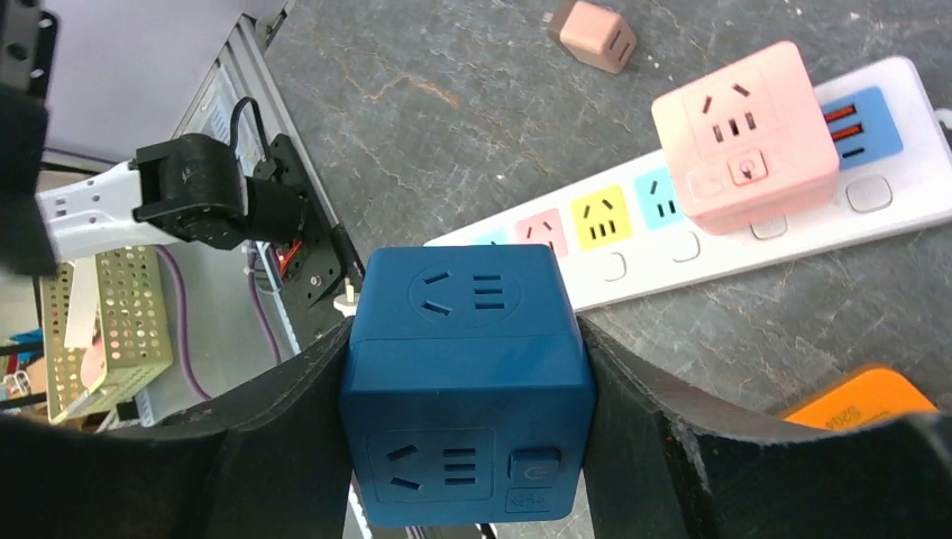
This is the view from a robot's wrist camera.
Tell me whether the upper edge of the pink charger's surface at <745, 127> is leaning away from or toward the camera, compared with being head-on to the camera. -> Away
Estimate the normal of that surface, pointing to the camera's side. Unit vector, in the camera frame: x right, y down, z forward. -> x=-0.57, y=-0.09, z=-0.82
